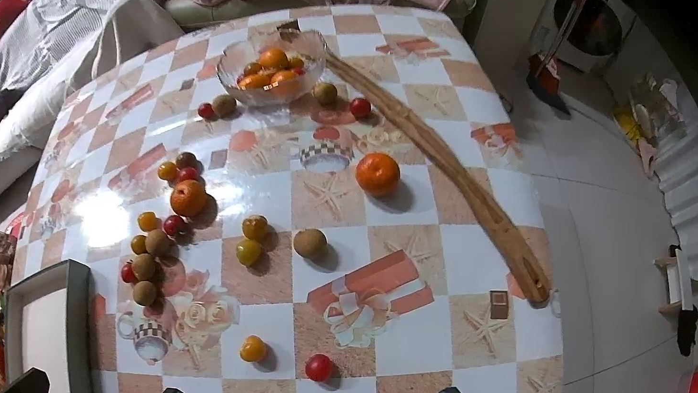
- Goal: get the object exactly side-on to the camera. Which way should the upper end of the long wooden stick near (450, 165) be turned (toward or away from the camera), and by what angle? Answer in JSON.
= {"turn": "toward", "degrees": 21}
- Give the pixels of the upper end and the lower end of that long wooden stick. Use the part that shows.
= (322, 55) and (545, 303)
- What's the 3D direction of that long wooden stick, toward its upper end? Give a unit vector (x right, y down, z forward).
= x=-0.57, y=-0.72, z=0.39
